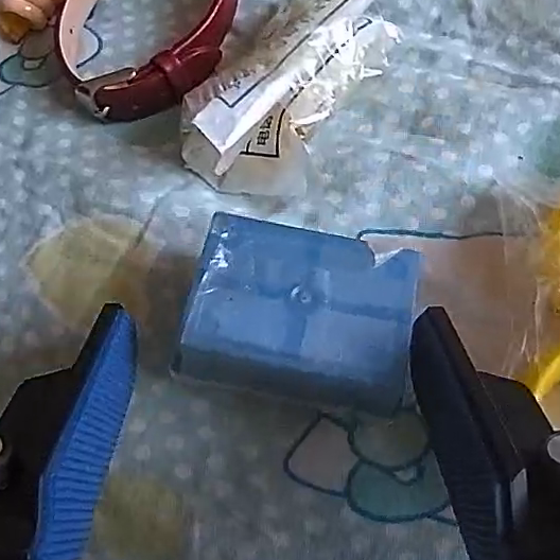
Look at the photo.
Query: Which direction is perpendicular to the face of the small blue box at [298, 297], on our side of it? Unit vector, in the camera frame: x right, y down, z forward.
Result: x=0.00, y=-0.38, z=-0.93
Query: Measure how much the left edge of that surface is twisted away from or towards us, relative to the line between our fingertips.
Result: 1 degree away
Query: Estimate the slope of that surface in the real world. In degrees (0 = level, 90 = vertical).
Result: 9 degrees
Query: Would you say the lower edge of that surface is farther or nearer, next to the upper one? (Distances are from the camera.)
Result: Nearer
